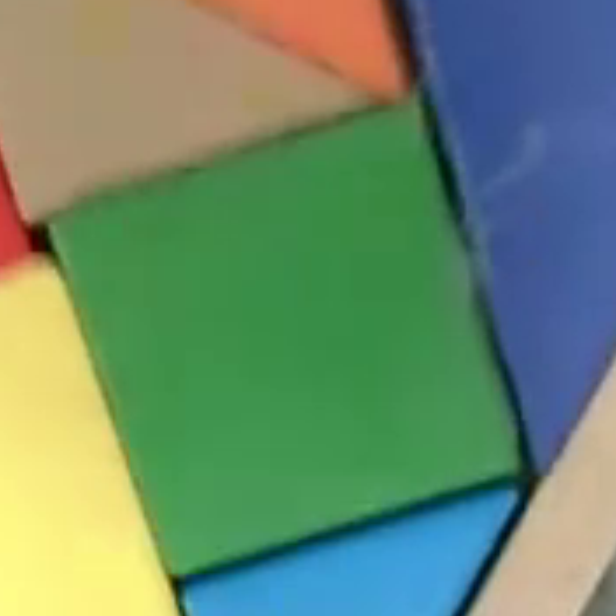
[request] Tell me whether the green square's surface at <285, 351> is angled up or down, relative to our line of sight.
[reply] down
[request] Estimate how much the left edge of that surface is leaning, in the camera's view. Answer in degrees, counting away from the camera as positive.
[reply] 1
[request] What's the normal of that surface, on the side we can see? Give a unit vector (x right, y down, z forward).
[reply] [-0.01, 0.13, -0.99]
